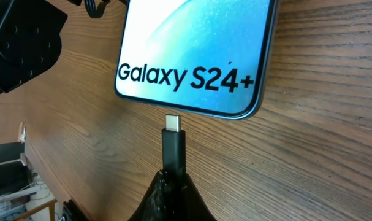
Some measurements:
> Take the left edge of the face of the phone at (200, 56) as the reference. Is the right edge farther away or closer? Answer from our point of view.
Closer.
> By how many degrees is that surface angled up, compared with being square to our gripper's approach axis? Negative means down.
29
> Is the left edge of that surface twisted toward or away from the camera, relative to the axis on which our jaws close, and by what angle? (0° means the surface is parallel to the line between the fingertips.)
24° away.
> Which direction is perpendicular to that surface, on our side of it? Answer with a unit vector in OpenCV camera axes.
(-0.37, -0.06, -0.93)
